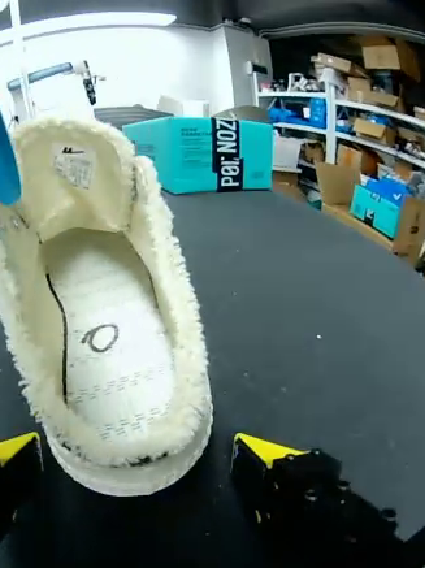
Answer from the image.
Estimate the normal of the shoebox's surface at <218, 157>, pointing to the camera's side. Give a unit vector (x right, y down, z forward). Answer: x=0.47, y=0.50, z=-0.73
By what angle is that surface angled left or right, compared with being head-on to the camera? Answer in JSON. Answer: {"direction": "right", "degrees": 31}
